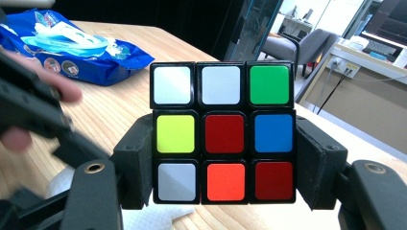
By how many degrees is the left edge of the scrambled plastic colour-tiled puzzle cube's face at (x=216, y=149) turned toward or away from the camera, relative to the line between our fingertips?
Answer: away by 3 deg
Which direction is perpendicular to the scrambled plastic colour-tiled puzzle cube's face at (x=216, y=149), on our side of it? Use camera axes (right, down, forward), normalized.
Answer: [-0.04, -0.01, -1.00]
